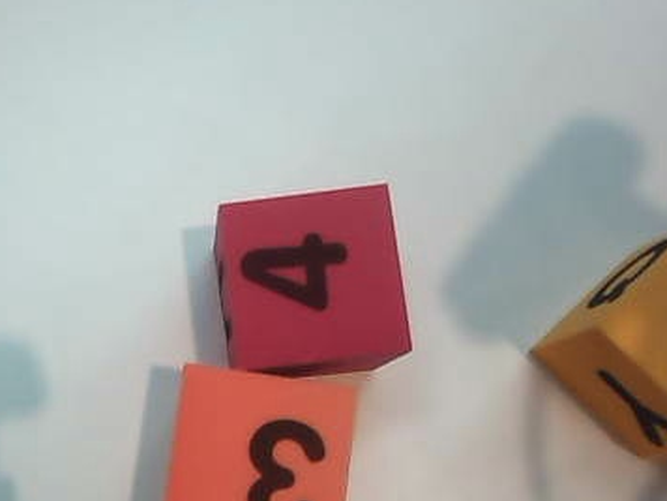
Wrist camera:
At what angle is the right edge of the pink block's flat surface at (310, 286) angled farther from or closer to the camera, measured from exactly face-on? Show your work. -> Normal (right, down, forward): (0.15, -0.24, -0.96)
Result: farther from the camera by 8°
